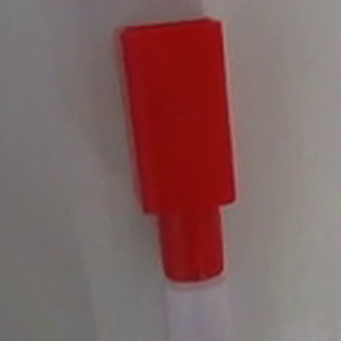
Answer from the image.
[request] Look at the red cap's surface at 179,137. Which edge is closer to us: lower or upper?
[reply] the upper edge
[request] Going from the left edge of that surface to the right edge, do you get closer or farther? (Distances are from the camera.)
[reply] farther
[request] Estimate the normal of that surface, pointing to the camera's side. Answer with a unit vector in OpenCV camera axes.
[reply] (0.17, 0.23, -0.96)
